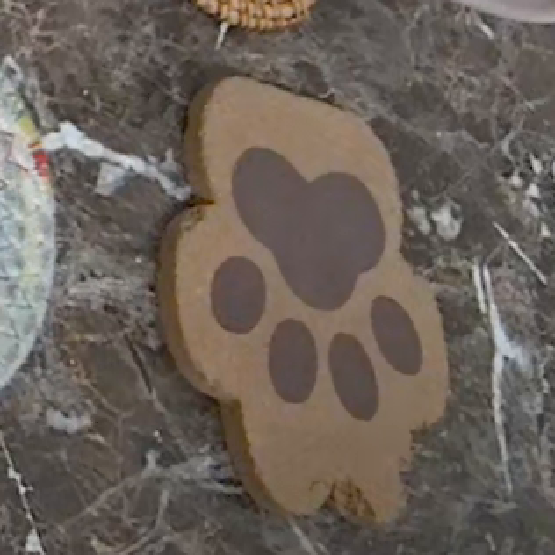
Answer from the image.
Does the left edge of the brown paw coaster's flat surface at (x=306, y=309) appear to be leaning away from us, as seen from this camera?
no

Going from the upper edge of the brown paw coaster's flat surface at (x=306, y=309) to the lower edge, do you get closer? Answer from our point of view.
yes

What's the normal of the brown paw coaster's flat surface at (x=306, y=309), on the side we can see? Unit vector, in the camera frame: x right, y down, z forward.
x=0.80, y=-0.15, z=-0.58

